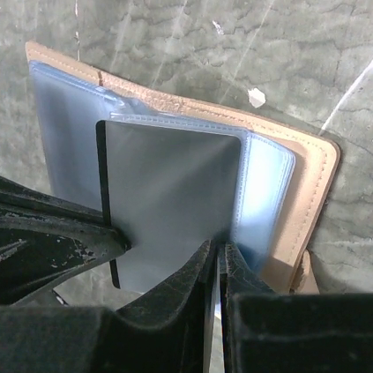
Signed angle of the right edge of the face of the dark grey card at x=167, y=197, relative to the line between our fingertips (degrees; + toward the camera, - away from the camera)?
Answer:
11
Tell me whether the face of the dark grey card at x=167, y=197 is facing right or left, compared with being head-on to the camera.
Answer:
left
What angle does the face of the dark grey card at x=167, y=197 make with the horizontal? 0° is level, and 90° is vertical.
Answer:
27 degrees
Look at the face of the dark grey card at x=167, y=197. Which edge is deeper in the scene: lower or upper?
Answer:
lower
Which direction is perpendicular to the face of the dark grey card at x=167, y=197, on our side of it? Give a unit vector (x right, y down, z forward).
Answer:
(-0.30, 0.39, -0.87)
